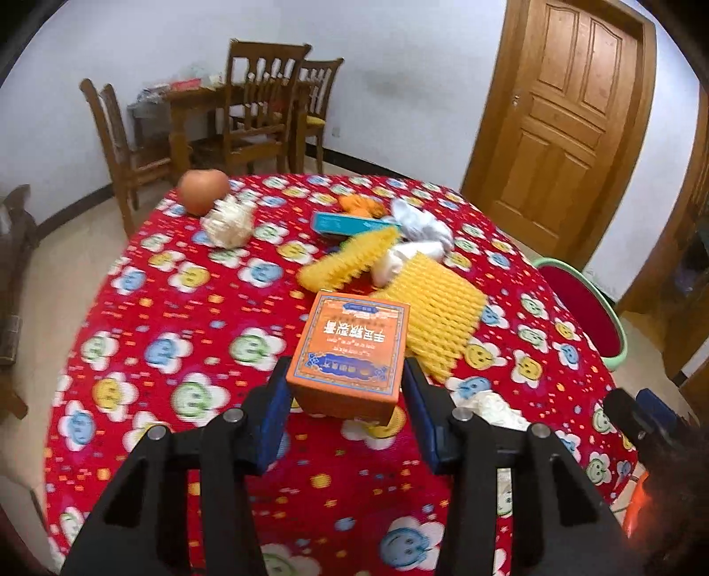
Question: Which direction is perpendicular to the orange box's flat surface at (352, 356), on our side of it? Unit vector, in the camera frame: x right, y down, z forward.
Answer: x=0.02, y=-0.65, z=-0.76

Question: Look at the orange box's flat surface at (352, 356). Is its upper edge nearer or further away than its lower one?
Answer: further away

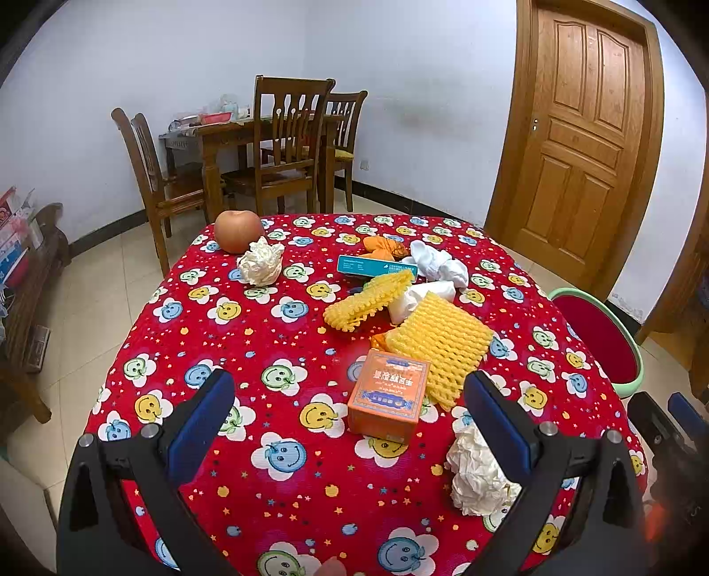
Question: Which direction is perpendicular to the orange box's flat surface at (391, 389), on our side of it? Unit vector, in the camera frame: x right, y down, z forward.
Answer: x=-0.06, y=-0.74, z=-0.67

